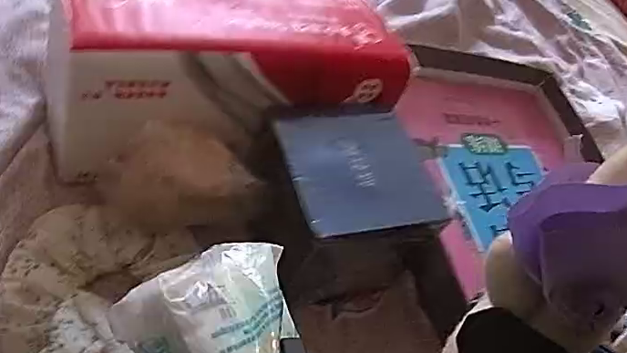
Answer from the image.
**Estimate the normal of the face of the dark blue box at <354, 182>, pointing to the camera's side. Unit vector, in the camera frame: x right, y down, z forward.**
(0.32, -0.60, -0.74)

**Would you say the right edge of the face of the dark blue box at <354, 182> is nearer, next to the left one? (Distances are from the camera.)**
No

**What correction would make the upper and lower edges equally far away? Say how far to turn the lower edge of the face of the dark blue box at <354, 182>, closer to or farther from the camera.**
Turn it 39° farther from the camera

